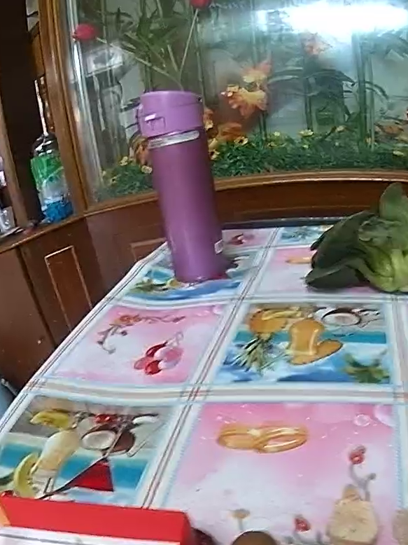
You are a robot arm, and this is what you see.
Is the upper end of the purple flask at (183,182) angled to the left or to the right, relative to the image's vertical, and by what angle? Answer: Left by 9°.
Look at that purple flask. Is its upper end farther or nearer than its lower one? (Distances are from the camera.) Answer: Nearer.
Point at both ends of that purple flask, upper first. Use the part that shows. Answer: (169,86) and (201,280)
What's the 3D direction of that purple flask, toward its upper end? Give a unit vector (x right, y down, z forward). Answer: x=-0.18, y=-0.92, z=-0.36
